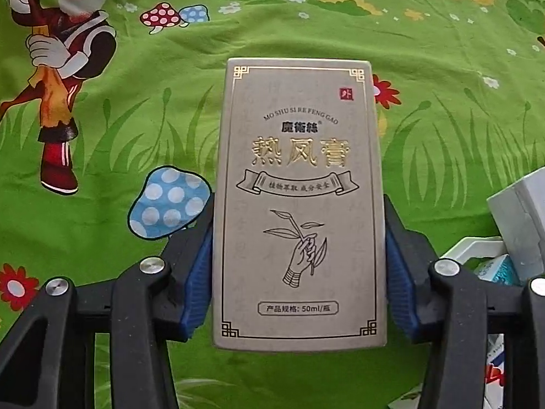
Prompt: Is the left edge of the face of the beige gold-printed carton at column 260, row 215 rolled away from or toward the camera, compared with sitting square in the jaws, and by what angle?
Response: Toward by 2 degrees

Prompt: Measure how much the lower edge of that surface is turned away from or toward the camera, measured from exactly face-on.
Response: Toward by 6 degrees

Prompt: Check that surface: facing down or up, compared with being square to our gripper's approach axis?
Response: Up

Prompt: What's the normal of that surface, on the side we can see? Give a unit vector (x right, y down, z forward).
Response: [-0.02, -0.13, -0.99]

